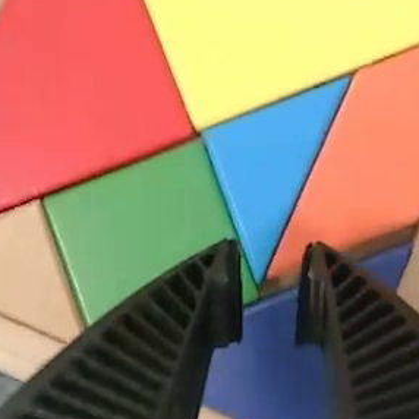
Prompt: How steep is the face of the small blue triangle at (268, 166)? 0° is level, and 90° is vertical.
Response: 3 degrees.

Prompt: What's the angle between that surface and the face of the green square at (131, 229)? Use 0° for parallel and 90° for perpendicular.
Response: 2 degrees.

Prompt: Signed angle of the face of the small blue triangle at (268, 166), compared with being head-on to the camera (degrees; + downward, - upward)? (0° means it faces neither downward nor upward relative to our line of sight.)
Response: -4

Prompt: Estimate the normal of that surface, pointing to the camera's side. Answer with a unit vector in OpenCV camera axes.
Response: [-0.06, 0.00, -1.00]

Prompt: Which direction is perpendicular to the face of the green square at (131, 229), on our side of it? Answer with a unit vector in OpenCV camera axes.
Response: [-0.10, -0.02, -0.99]

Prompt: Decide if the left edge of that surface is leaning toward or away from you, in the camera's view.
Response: Away.

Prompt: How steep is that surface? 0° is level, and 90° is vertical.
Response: 2 degrees.

